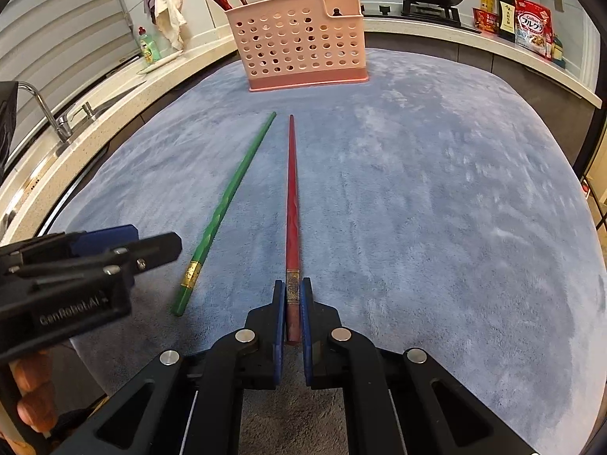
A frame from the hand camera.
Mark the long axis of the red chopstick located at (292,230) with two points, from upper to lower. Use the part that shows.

(292,115) and (293,345)

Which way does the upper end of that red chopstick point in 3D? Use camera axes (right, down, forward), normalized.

[-0.03, -0.75, 0.67]

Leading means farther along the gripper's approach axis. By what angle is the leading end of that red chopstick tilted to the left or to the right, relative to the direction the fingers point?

0 deg

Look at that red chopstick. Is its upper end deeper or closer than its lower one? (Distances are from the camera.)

Deeper

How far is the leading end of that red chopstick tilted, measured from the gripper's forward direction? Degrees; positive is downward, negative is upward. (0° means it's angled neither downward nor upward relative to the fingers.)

-33

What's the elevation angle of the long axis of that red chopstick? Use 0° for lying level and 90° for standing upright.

5 deg

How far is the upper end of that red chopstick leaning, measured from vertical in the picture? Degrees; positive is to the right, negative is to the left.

0

